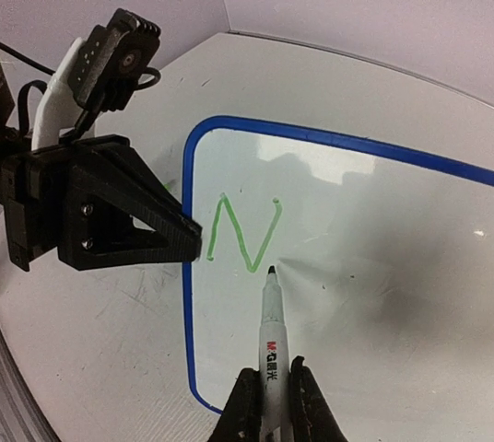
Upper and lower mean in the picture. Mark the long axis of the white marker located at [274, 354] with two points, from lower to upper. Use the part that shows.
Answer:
[277, 441] and [271, 266]
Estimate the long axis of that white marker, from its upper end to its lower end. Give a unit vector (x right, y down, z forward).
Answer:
[-0.05, 0.45, -0.89]
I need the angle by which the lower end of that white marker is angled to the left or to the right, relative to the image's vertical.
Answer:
Right by 2 degrees.
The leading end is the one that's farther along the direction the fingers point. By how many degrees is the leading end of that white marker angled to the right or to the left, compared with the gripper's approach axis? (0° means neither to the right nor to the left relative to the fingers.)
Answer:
Left by 1 degree.
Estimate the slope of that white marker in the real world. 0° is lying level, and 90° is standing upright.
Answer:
29 degrees.
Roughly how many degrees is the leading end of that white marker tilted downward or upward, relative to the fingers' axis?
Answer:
0 degrees.
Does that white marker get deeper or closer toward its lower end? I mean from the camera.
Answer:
Closer.
